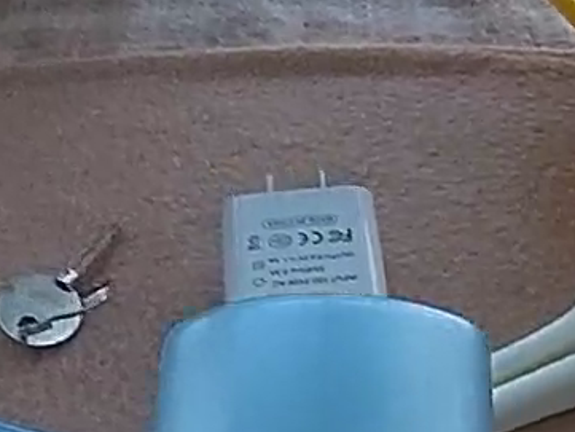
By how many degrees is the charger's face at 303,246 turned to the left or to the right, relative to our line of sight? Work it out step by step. Normal (right, down, forward): x=-0.05, y=-0.71, z=-0.70
Result: left by 3°
